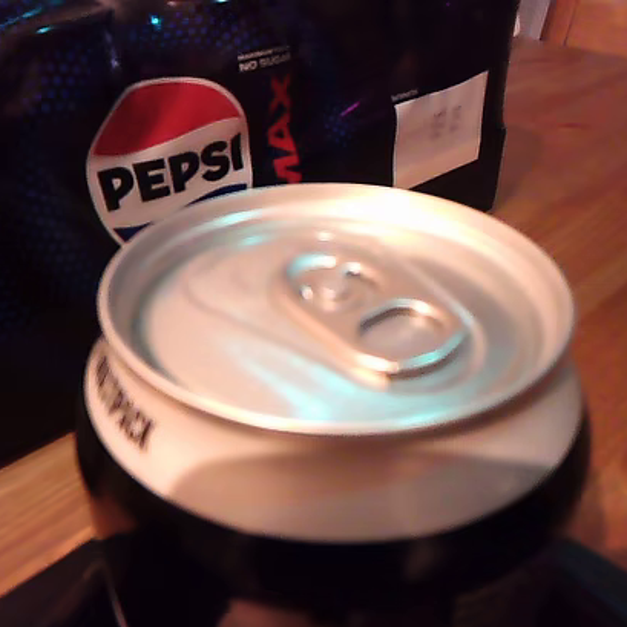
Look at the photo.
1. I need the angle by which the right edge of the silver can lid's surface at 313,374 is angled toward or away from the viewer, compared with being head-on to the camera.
away by 5 degrees
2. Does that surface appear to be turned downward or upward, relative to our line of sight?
up
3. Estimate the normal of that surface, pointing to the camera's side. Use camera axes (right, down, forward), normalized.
[0.06, -0.82, -0.57]
